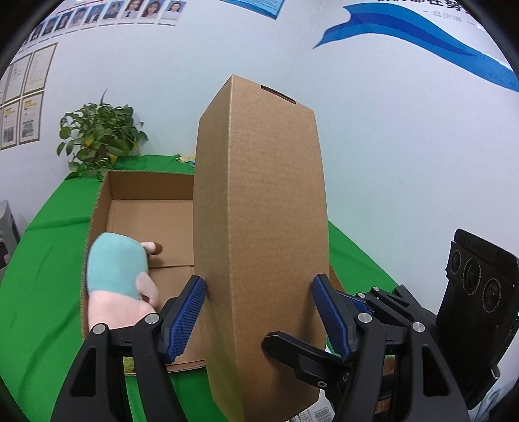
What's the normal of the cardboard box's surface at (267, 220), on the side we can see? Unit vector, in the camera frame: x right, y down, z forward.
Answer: (0.47, -0.15, -0.87)
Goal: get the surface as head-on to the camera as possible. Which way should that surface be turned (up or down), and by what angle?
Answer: Turn it down by 7 deg
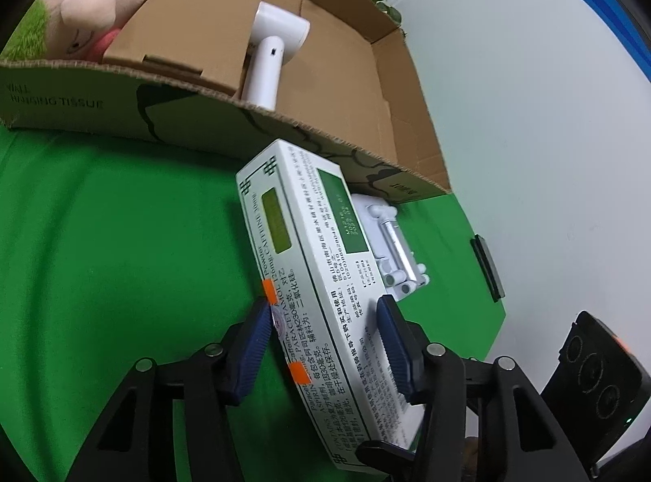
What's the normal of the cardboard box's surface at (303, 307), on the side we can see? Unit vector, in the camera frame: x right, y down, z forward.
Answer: (-0.50, 0.00, -0.87)
